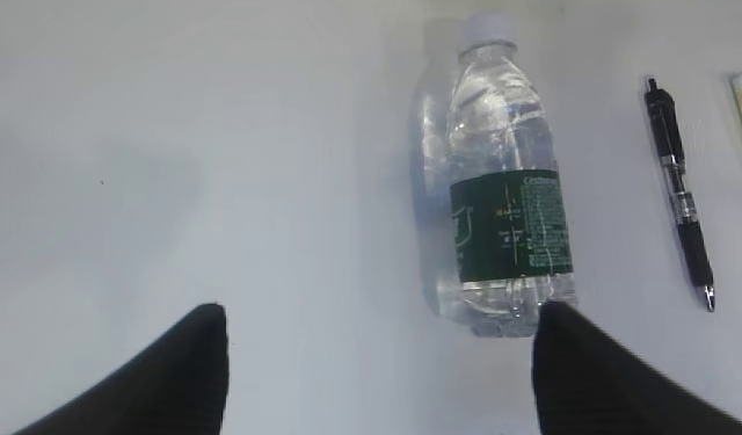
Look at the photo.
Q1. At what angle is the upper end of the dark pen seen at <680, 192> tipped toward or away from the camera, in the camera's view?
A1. Away by 5°.

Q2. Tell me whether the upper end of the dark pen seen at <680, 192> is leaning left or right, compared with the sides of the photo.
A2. Left.

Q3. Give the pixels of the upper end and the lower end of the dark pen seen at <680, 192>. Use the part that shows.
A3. <653, 78> and <708, 311>

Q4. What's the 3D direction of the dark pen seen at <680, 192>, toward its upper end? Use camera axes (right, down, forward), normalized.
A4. [-0.14, -0.98, 0.12]

